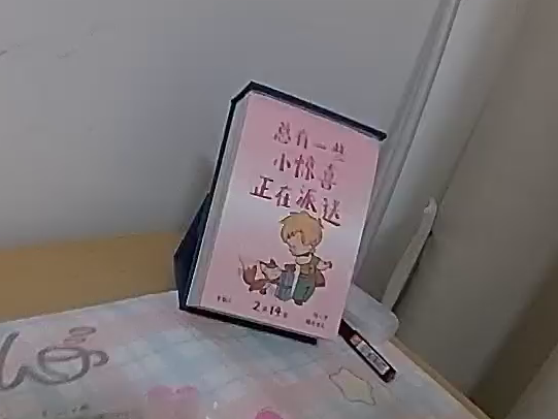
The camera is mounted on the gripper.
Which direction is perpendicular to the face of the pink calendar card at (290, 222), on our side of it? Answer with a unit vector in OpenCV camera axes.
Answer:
x=0.35, y=-0.06, z=-0.93
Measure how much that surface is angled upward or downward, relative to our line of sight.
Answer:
Up by 2 deg
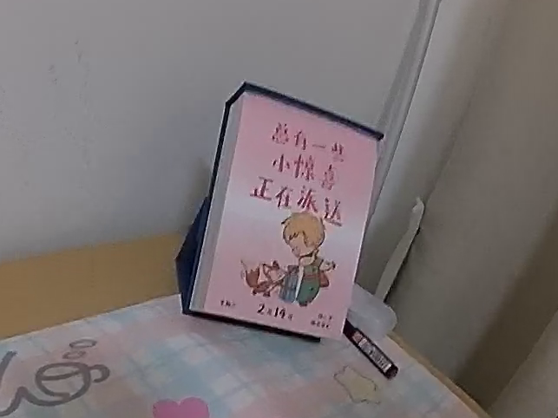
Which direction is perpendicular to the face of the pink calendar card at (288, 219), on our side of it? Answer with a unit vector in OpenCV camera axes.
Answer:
x=0.37, y=-0.06, z=-0.93
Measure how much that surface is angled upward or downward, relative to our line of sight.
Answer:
Up by 2 deg
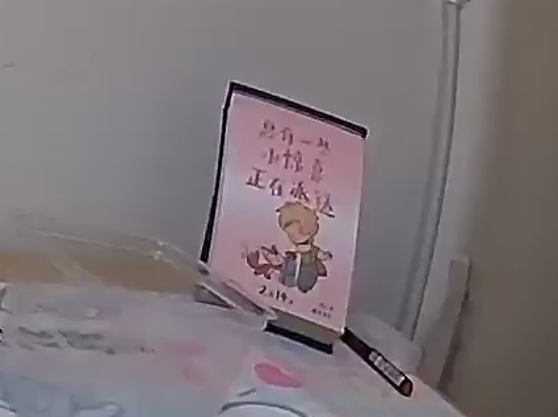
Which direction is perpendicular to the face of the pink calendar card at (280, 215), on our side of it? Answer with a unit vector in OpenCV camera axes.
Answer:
x=0.22, y=-0.30, z=-0.93
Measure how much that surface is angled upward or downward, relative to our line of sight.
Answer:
Up by 18 deg
